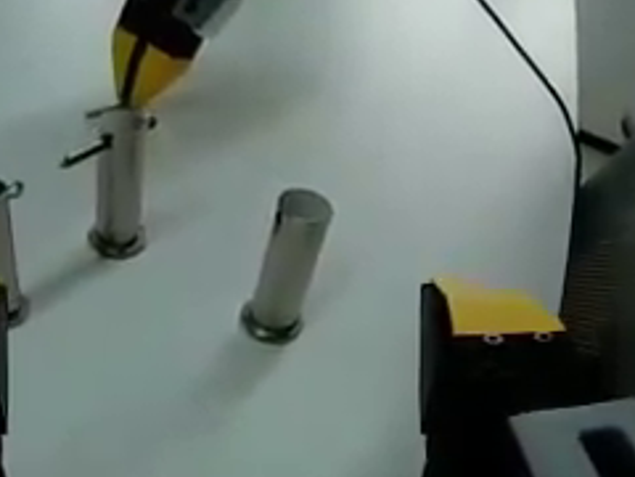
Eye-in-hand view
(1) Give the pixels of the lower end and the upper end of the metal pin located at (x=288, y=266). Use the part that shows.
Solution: (x=264, y=341) and (x=310, y=190)
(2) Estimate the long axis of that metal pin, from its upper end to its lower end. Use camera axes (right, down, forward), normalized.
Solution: [-0.23, 0.74, 0.63]
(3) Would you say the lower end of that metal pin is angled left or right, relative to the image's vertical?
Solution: left
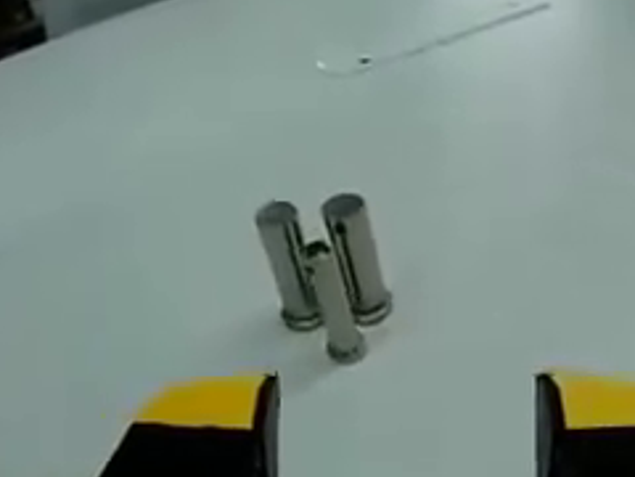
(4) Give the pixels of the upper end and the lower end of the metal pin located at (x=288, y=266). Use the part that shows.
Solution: (x=273, y=201) and (x=305, y=329)
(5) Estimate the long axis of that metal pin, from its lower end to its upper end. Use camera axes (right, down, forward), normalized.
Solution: [-0.15, -0.78, -0.60]
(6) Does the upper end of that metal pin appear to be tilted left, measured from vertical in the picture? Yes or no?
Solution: yes
